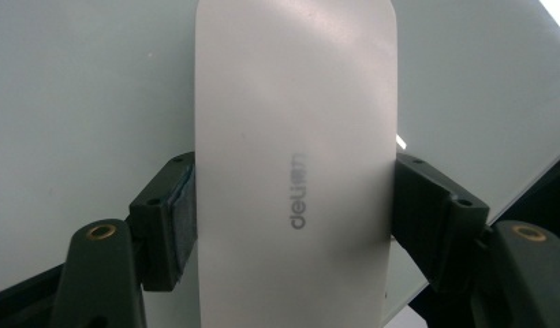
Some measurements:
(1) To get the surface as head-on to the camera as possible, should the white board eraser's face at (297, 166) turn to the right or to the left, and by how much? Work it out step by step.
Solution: Normal (right, down, forward): x=0.07, y=0.09, z=-0.99
Result: Turn it left by 7 deg
